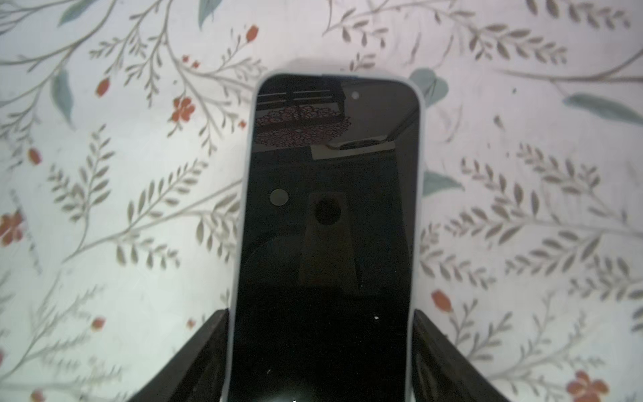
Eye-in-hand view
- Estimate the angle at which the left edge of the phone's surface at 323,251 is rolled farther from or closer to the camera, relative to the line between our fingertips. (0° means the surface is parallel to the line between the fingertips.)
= 3 degrees farther.
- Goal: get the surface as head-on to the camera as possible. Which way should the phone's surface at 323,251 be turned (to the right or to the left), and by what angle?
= Turn it 2 degrees right.
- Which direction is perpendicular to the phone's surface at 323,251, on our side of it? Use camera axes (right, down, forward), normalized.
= x=-0.03, y=-0.06, z=-1.00
